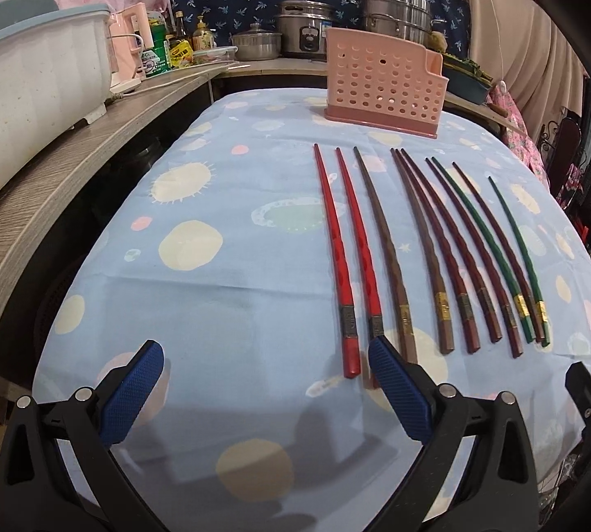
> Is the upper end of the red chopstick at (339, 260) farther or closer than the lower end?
Farther
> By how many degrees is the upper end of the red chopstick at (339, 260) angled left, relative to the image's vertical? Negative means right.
9
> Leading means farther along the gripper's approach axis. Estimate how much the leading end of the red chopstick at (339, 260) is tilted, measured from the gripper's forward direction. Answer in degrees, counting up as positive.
37
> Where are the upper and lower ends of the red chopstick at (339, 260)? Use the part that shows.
(314, 144) and (353, 378)
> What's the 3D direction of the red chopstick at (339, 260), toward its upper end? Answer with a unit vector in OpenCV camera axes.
x=-0.02, y=-0.80, z=0.61
